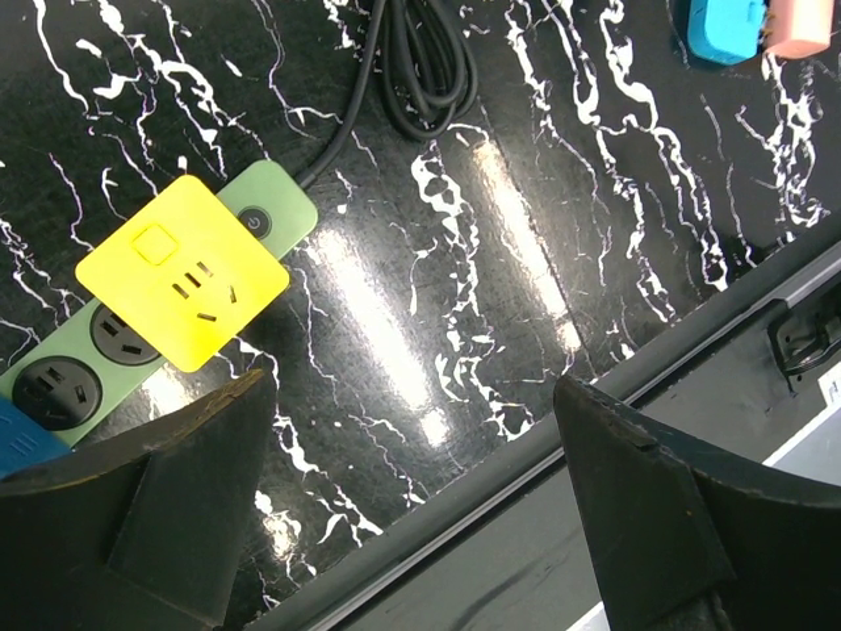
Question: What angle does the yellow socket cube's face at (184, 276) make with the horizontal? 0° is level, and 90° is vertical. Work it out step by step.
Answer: Normal (right, down, forward): (0.33, 0.12, -0.94)
Up: (0.32, 0.10, -0.94)
Result: 2 degrees.

